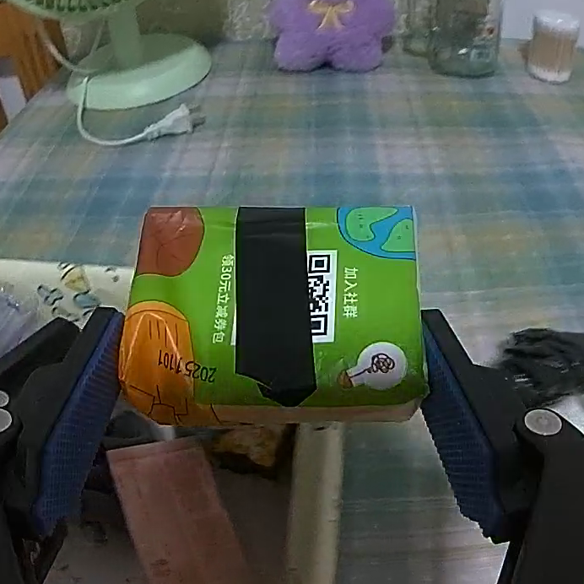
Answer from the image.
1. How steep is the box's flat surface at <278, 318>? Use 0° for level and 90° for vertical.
14 deg
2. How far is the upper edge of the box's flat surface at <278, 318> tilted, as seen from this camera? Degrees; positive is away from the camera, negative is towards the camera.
25
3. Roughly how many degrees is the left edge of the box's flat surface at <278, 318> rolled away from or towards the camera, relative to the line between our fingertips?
Away by 10 deg
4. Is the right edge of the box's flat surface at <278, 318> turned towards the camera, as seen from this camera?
Yes
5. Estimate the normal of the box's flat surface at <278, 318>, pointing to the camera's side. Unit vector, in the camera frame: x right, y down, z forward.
(-0.14, -0.46, -0.88)
